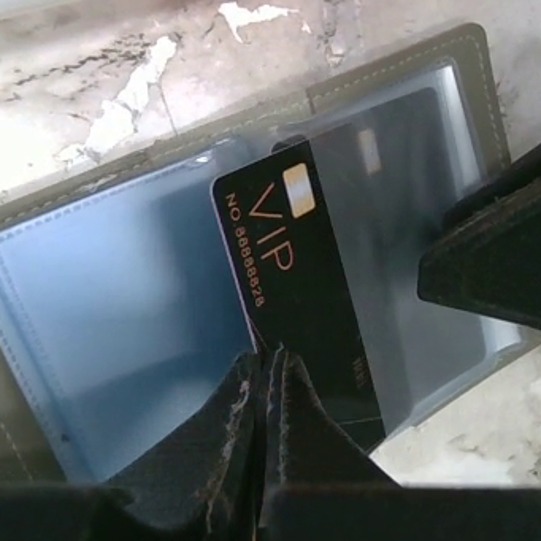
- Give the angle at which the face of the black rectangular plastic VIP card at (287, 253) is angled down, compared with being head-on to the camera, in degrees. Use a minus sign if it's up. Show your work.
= Normal (right, down, forward): (0.57, 0.11, -0.81)
Result: 7
